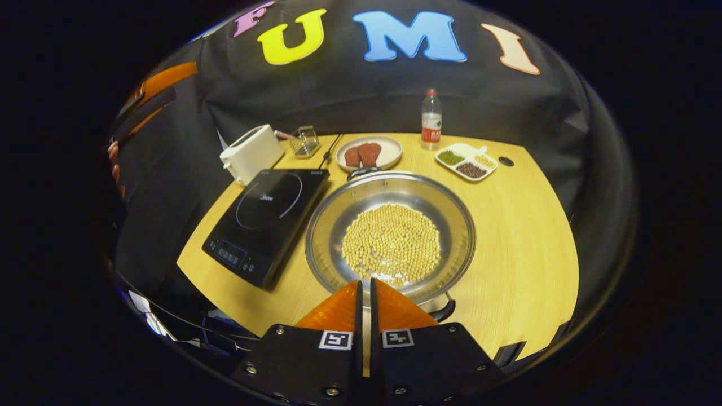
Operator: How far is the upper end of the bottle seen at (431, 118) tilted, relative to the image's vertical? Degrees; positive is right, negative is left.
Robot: 1
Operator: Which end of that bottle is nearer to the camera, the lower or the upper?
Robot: upper
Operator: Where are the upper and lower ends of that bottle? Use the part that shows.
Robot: (431, 88) and (429, 150)
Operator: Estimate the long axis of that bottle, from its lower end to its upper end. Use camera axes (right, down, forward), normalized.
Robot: (-0.10, -0.78, -0.62)
